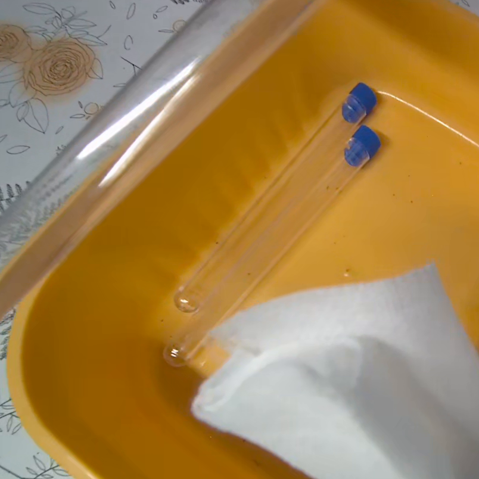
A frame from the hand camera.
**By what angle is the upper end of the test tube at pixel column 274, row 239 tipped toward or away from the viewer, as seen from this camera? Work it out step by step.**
Ends: upper column 373, row 130; lower column 165, row 360
Axis, lower to upper (right, down, forward): (0.68, -0.73, 0.05)
Result: Away by 7°

